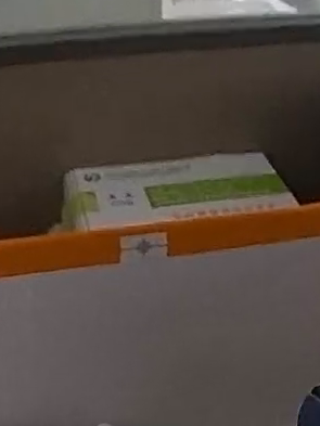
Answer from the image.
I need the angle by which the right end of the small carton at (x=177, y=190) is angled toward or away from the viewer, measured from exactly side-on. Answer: Away from the viewer by 13 degrees.
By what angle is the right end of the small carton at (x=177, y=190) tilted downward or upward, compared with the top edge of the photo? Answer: Upward by 7 degrees.
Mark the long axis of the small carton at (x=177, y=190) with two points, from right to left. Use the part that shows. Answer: (x=293, y=176) and (x=62, y=203)
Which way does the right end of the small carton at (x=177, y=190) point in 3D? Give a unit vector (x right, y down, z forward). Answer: [0.97, -0.12, 0.20]
